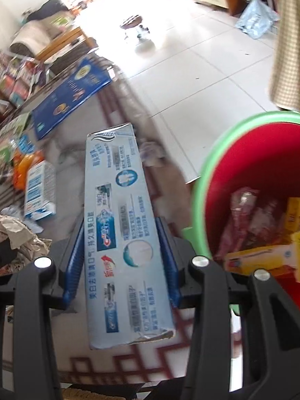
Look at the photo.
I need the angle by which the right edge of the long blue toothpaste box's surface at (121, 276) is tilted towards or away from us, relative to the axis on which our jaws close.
13 deg towards.

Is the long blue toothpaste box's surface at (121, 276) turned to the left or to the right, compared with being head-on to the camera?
Left.

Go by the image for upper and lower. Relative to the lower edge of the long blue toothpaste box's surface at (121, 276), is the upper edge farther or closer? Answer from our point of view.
Farther.

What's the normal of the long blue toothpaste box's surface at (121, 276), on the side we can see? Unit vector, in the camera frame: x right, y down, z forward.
[-0.11, -0.54, -0.84]

